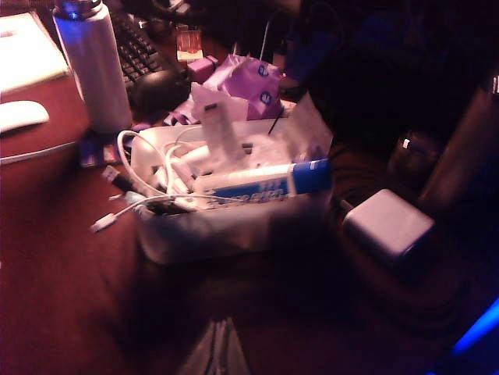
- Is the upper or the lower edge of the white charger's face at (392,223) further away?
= Upper
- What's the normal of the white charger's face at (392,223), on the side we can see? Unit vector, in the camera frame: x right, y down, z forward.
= [0.02, -0.70, -0.71]
